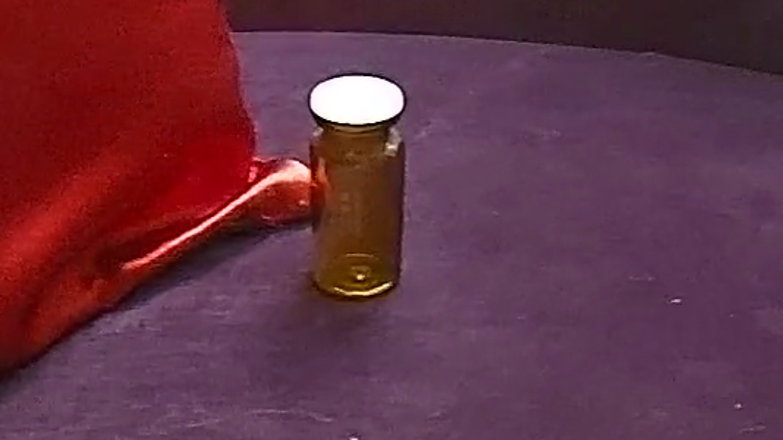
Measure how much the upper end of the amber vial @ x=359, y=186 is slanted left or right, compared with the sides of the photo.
right by 1°
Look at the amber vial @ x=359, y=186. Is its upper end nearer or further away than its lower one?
nearer
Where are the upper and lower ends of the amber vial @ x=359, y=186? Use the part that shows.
x=362, y=73 and x=357, y=300
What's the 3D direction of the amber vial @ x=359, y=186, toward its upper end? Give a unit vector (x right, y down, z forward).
x=0.04, y=-0.87, z=-0.49
